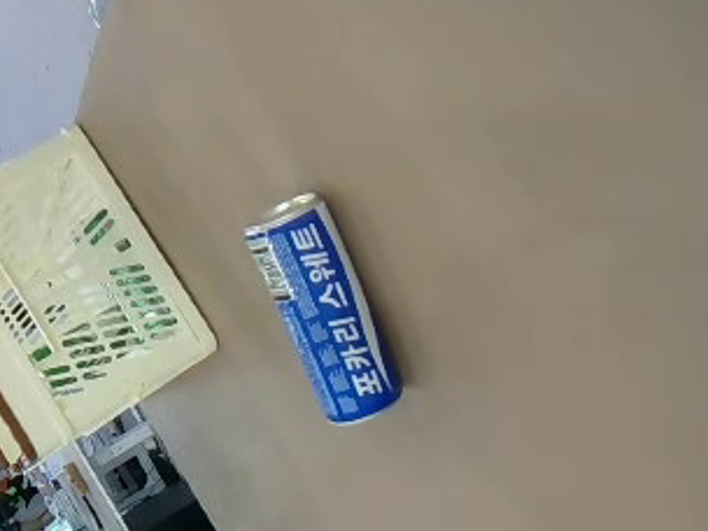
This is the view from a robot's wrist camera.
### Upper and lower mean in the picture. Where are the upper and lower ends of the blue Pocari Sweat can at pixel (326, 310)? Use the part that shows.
(277, 206) and (371, 417)

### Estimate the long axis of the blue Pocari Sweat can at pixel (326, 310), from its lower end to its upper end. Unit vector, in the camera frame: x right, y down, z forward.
[-0.39, -0.90, -0.22]

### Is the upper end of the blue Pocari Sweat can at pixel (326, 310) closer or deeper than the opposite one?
Closer

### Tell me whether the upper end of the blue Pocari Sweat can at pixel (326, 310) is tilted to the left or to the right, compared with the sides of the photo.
To the left

